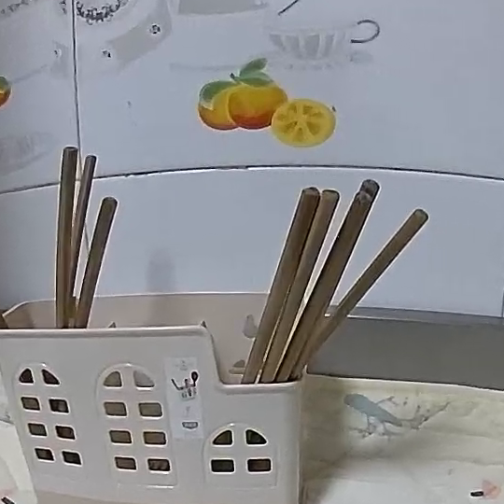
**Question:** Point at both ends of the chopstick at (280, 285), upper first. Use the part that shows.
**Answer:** (314, 187) and (247, 384)

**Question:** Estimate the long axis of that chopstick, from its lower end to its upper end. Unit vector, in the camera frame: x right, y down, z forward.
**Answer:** (0.19, -0.72, -0.66)

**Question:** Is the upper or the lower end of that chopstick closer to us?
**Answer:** Upper.

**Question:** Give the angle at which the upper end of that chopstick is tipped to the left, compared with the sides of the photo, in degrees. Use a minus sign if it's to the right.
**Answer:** -19

